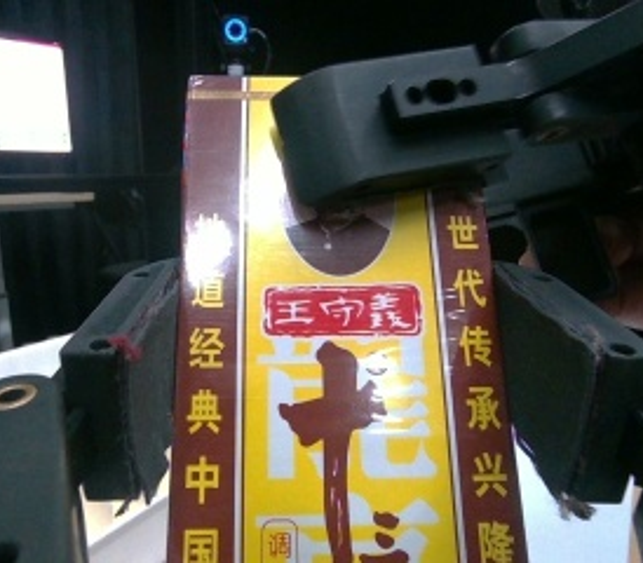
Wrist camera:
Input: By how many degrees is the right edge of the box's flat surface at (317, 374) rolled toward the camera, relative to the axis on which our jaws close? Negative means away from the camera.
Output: -1
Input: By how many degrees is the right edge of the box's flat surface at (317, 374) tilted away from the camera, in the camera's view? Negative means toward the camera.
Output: 4
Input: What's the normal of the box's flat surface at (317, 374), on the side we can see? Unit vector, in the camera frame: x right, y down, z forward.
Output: [0.08, -0.28, -0.96]
